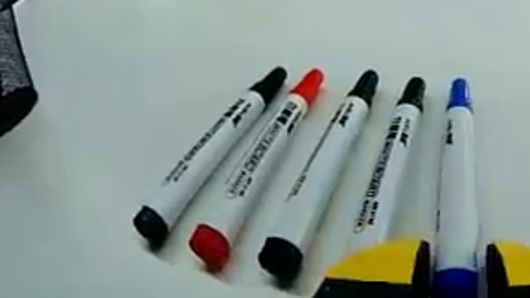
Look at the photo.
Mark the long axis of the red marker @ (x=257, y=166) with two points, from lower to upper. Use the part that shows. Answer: (x=202, y=264) and (x=319, y=69)
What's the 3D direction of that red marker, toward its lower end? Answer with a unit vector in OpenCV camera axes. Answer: [-0.41, 0.62, -0.66]
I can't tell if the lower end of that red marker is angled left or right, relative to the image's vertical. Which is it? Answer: left
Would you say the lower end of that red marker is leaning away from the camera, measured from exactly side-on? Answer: no
